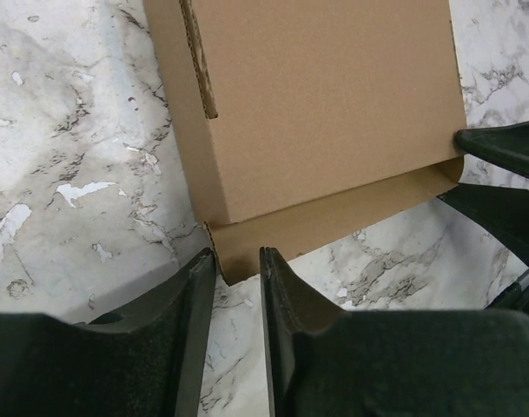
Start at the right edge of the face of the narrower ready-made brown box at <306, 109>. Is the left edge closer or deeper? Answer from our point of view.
Closer
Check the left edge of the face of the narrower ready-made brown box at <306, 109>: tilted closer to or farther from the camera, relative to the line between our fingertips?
Closer
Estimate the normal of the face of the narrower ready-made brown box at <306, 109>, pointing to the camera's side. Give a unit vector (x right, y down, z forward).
x=0.55, y=0.00, z=-0.84
